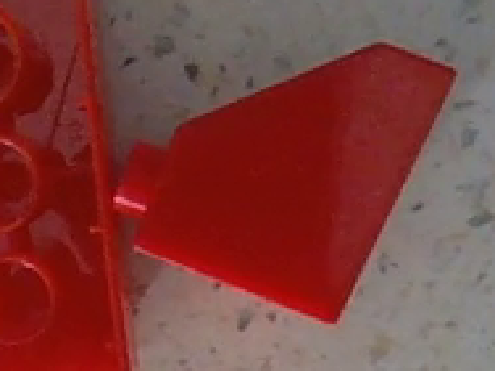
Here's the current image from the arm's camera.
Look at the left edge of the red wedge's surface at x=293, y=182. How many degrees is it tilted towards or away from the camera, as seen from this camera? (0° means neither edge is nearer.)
Towards the camera by 4 degrees

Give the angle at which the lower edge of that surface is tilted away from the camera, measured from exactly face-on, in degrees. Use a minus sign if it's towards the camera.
1

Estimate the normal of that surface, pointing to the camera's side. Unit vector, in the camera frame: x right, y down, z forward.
[0.03, 0.02, -1.00]

